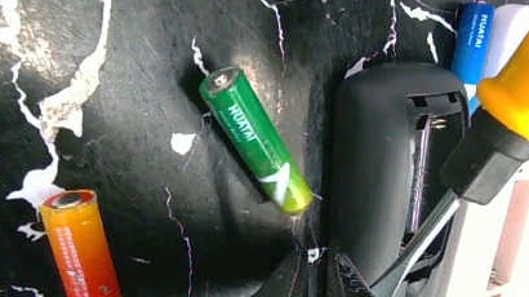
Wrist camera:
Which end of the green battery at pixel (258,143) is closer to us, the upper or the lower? the upper end
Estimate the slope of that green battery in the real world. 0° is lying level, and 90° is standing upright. 1 degree
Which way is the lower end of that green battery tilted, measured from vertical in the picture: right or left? right
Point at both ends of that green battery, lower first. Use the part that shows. (302,211) and (213,72)
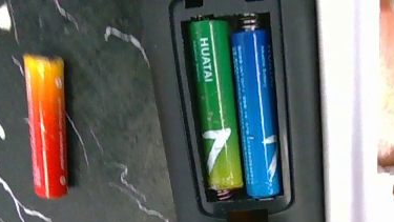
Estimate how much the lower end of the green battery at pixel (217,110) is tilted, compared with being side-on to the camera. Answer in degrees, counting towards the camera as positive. -3
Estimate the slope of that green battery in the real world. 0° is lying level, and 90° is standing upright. 4 degrees
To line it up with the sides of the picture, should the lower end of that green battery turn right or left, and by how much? turn it left by 5 degrees
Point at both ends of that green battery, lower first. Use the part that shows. (224,190) and (209,19)
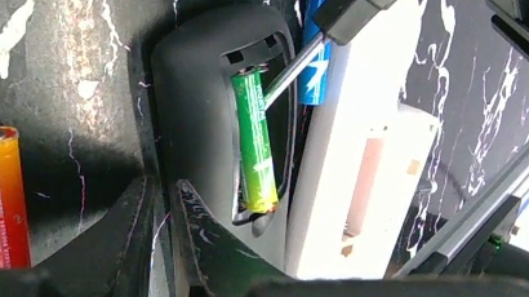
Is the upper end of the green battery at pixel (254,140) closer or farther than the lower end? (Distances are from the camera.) closer
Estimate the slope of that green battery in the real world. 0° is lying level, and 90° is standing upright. 8 degrees
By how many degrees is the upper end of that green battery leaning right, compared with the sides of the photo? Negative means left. -7
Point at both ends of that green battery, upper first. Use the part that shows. (245,69) and (262,212)
